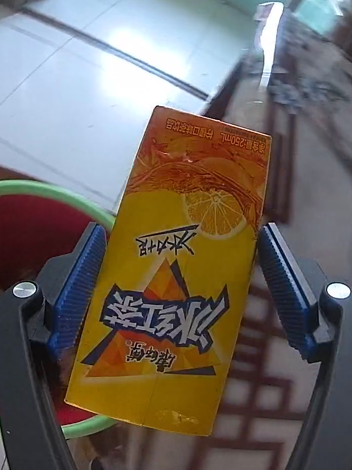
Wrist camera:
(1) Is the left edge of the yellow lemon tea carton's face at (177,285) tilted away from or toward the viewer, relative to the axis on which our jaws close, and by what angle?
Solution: 4 deg toward
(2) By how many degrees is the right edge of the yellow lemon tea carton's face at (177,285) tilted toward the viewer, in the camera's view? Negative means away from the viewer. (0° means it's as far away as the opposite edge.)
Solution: -4
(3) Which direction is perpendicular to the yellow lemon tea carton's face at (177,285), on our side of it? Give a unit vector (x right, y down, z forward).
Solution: (0.06, -0.22, -0.97)
